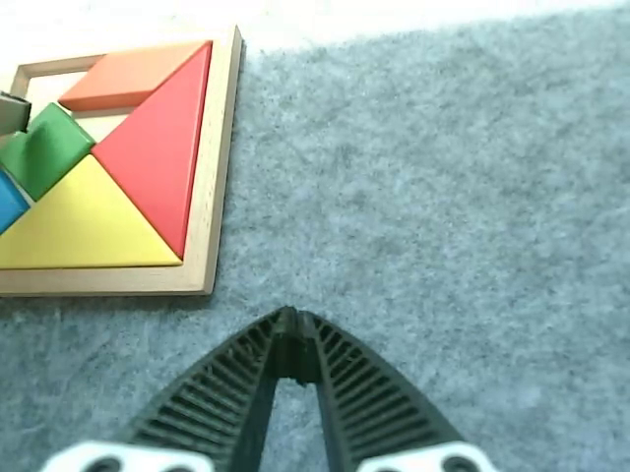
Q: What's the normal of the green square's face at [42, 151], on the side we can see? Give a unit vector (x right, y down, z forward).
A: [-0.22, -0.31, -0.93]
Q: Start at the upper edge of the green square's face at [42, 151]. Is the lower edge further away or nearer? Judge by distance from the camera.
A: nearer
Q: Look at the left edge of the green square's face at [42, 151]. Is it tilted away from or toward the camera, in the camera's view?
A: away from the camera
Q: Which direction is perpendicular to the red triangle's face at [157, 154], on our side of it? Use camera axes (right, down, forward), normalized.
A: [-0.22, -0.30, -0.93]
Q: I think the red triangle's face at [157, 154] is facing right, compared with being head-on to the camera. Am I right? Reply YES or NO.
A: NO
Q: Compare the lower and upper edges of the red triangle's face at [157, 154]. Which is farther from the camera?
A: the upper edge
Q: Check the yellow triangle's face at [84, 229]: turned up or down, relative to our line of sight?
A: up
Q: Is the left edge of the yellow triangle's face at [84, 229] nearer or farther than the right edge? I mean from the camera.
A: farther
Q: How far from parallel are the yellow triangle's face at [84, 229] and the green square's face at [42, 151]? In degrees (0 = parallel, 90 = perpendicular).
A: 1 degree
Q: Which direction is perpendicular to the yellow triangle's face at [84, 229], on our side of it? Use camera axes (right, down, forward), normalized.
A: [-0.22, -0.30, -0.93]
